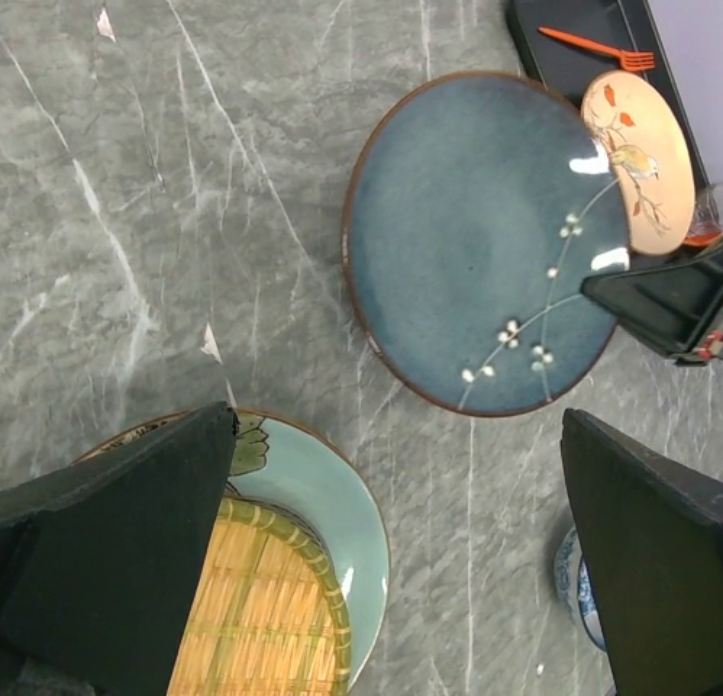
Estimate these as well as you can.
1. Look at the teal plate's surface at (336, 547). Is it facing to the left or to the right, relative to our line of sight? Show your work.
Normal (right, down, forward): [0.32, -0.05, -0.95]
Result: To the right
